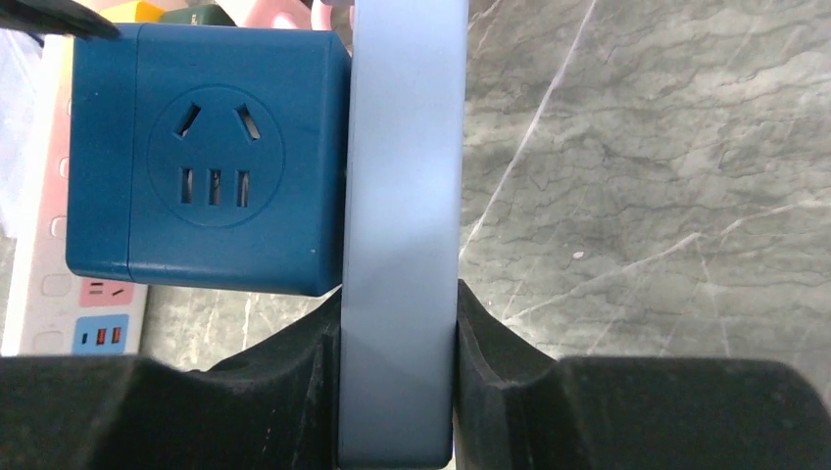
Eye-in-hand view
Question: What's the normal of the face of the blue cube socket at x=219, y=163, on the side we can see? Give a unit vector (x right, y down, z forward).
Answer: (-0.05, 0.01, -1.00)

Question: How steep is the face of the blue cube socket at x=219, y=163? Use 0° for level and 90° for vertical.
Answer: 27 degrees.

